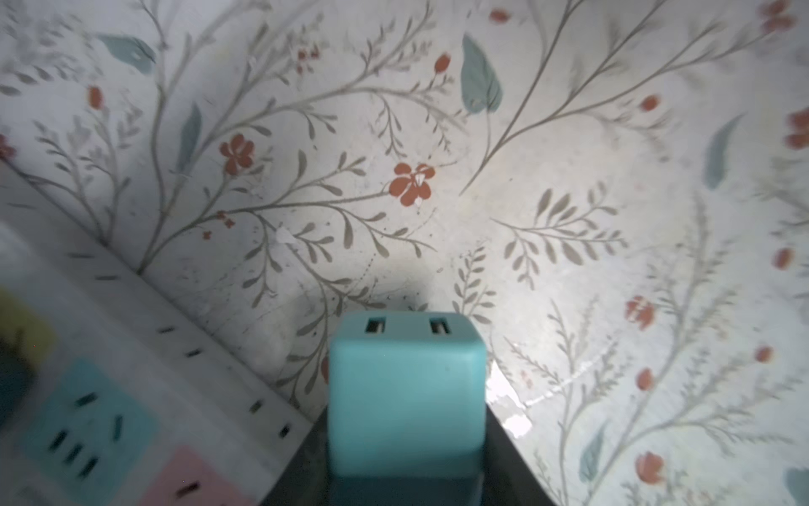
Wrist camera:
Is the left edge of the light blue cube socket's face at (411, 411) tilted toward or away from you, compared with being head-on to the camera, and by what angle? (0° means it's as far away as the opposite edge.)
toward by 3°

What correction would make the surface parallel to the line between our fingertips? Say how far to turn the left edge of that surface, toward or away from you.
0°

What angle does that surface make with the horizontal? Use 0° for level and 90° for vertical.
6°

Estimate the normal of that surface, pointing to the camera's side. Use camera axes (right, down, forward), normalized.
[0.02, 0.05, -1.00]

